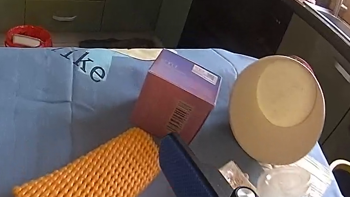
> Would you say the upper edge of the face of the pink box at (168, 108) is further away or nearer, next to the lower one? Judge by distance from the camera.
Nearer.
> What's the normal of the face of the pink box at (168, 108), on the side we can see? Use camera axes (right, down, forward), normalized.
[-0.28, 0.55, -0.79]
